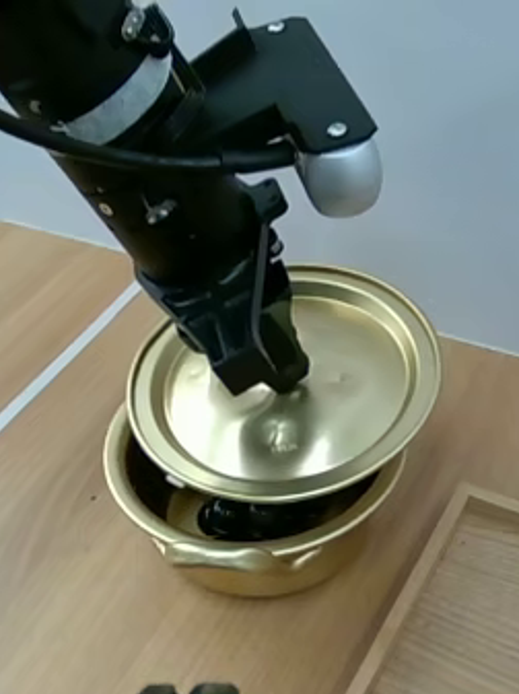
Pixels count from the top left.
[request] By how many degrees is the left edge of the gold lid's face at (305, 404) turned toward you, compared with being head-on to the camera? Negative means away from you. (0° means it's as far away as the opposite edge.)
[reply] -6
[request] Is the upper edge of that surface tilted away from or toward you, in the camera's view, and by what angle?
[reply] 41 degrees away
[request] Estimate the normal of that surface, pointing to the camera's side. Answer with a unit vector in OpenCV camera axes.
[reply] [-0.13, -0.71, -0.70]
